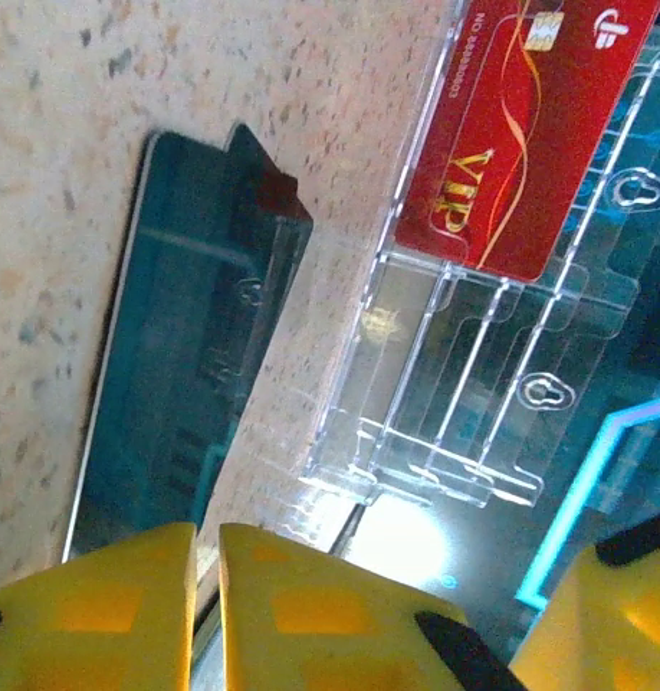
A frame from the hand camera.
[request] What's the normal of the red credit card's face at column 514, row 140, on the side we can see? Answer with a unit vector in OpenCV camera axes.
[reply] [-0.34, 0.18, -0.92]
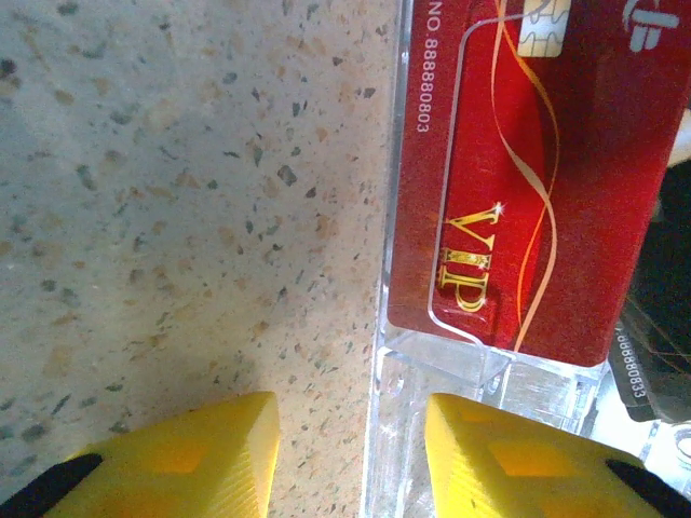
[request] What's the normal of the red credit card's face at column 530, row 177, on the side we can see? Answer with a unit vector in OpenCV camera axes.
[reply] [-0.37, 0.34, -0.86]
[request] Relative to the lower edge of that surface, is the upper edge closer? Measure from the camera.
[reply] Yes
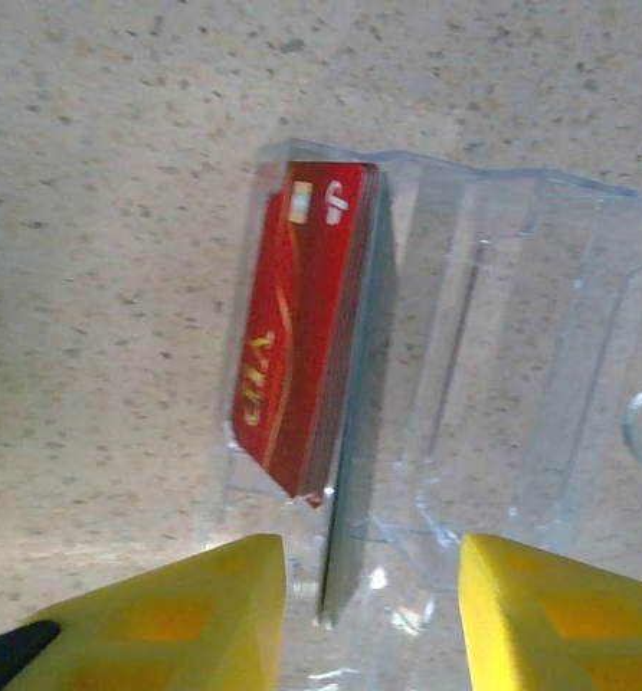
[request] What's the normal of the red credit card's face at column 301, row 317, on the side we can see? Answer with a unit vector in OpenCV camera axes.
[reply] [-0.84, -0.05, -0.55]
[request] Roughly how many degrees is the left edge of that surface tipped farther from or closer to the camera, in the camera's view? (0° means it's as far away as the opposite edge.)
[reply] Farther from the camera by 59 degrees
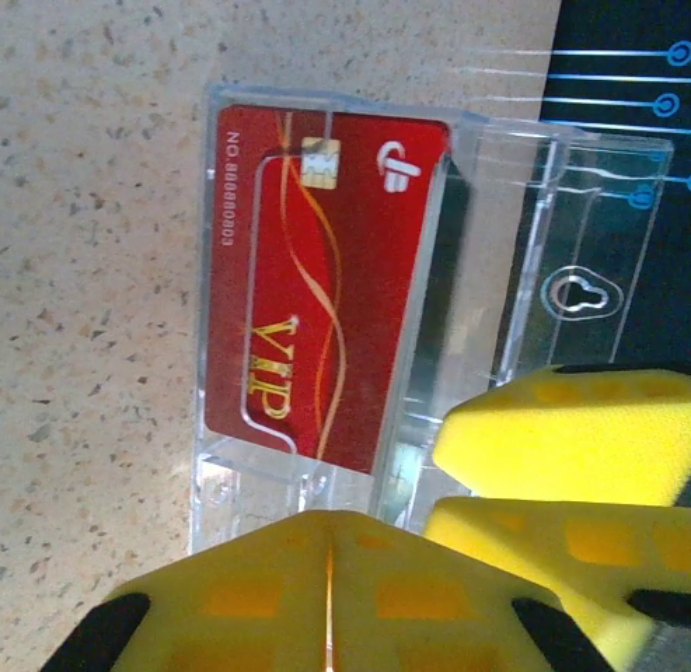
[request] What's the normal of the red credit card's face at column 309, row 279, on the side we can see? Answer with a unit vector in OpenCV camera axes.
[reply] [-0.11, 0.30, -0.95]
